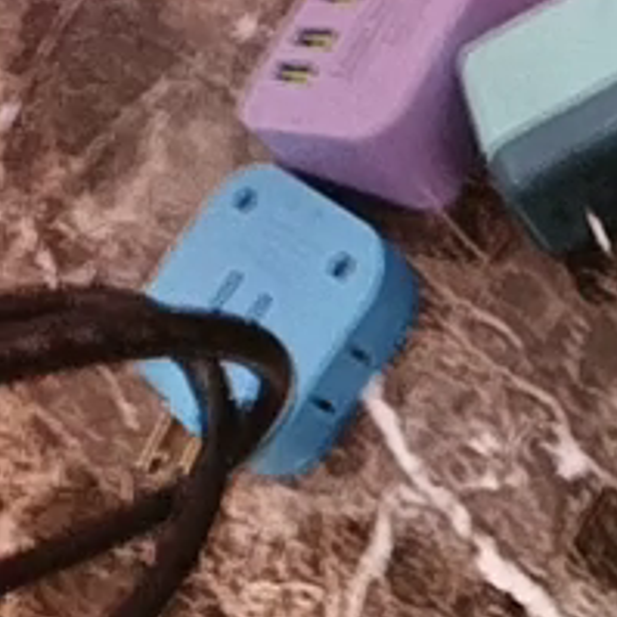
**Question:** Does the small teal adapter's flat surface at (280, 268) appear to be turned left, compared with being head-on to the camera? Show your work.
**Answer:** Normal (right, down, forward): (-0.57, -0.41, -0.71)
Result: Yes

